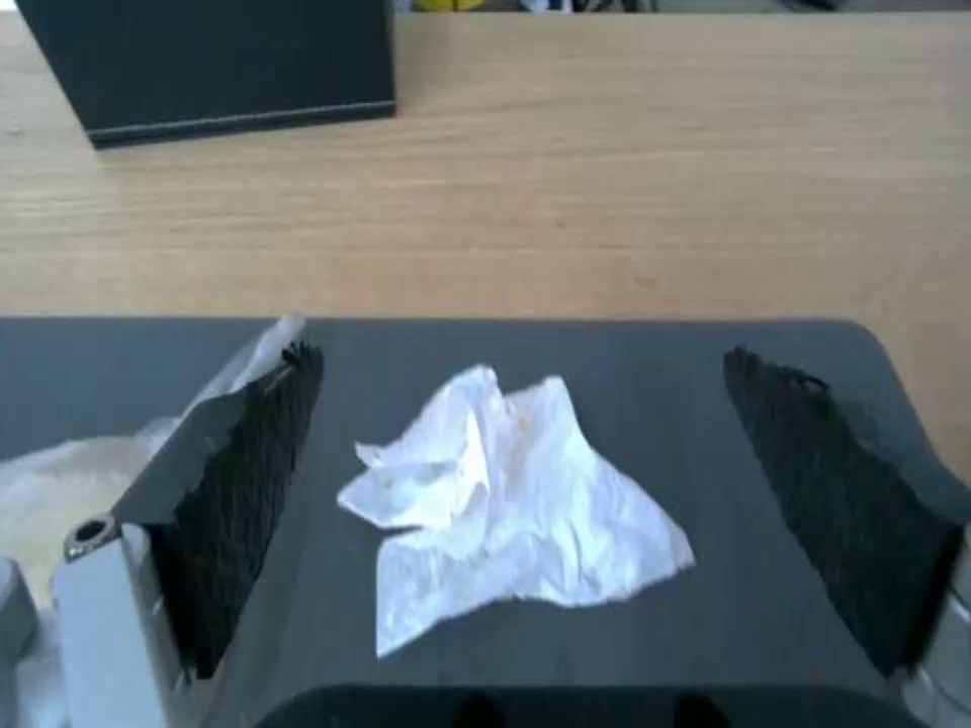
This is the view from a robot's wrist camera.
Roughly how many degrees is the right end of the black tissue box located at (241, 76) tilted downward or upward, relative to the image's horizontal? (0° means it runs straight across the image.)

3 degrees up

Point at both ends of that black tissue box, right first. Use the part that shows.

(397, 66) and (43, 87)

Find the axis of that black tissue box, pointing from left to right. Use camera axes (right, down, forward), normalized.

x=0.99, y=-0.09, z=0.11

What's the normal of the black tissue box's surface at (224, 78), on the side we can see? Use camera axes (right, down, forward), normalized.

x=0.14, y=0.79, z=-0.60

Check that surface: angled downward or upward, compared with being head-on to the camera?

Down

